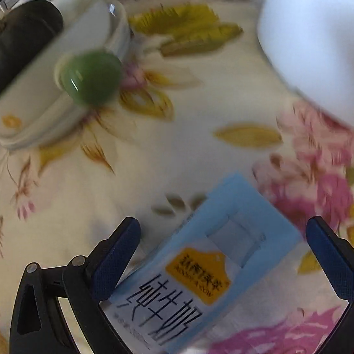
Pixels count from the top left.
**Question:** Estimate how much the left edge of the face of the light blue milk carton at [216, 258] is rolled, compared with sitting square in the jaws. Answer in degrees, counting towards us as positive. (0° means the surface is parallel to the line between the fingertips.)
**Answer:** 10

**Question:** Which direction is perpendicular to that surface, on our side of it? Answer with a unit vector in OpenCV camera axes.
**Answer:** [-0.04, -0.26, -0.96]

